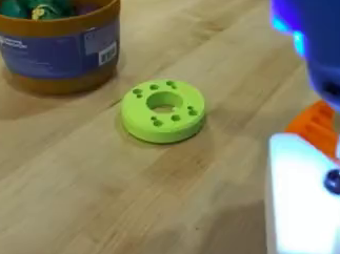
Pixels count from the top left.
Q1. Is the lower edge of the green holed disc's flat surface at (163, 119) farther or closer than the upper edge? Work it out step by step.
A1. Normal (right, down, forward): x=-0.01, y=-0.74, z=-0.68
Result: Closer

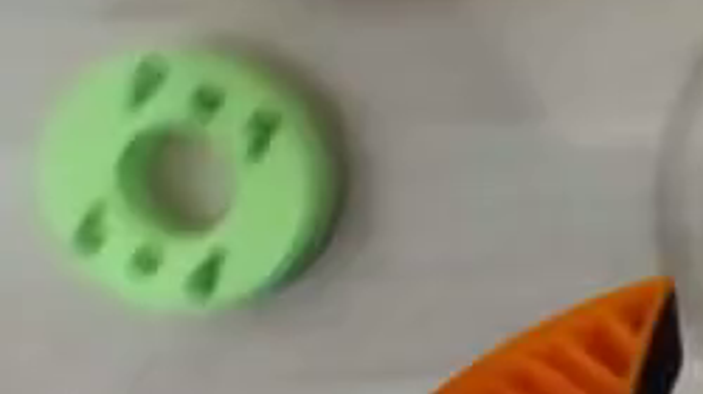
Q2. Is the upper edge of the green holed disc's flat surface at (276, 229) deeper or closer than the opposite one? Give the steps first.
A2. Normal (right, down, forward): x=-0.39, y=0.12, z=-0.91
Result: Closer

